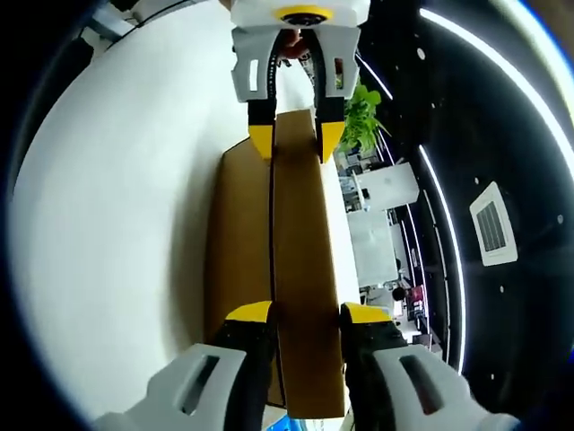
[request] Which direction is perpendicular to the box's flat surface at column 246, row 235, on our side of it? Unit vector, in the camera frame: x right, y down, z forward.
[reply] x=-0.57, y=-0.37, z=-0.73
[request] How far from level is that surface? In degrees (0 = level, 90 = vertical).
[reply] 86 degrees
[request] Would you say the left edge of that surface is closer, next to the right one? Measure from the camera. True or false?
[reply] False
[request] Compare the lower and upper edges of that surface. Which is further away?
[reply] Upper
